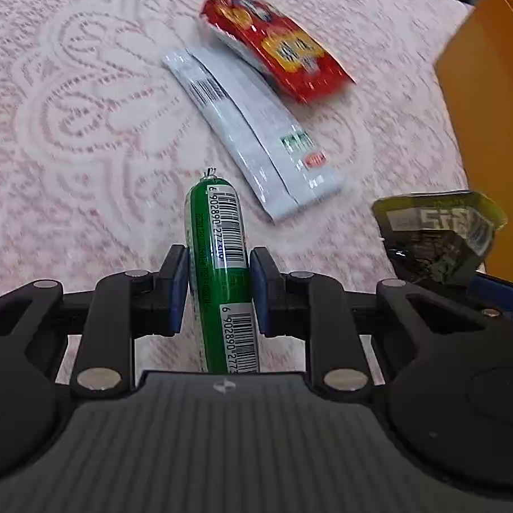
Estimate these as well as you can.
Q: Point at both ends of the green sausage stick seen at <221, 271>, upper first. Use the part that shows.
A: <209, 168> and <232, 374>
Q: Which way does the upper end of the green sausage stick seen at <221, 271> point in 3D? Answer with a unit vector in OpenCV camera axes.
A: (-0.14, -0.96, 0.24)
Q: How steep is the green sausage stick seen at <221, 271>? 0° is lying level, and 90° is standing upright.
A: 6°.
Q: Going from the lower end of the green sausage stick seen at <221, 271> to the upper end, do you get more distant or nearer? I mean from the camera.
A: More distant.
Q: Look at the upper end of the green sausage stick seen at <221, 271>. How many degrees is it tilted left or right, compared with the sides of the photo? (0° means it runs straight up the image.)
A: Left by 6°.
